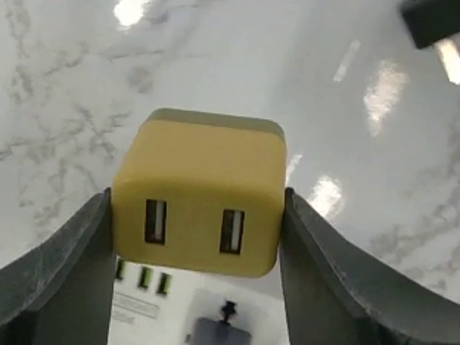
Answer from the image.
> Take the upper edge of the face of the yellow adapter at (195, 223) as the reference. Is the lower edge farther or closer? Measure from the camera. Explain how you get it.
Normal (right, down, forward): x=-0.07, y=0.42, z=-0.90
Result: Farther
